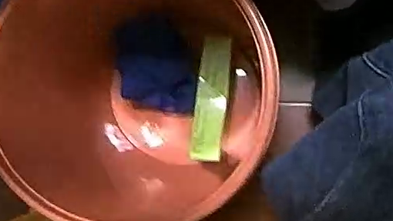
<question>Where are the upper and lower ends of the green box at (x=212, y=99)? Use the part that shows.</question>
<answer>(x=219, y=36) and (x=204, y=162)</answer>
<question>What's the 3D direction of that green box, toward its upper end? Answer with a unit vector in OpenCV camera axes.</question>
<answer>x=0.11, y=-0.99, z=-0.09</answer>
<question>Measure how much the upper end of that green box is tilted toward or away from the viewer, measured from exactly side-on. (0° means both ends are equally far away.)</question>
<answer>4° toward</answer>
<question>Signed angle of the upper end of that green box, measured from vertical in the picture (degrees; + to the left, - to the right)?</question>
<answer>-7</answer>
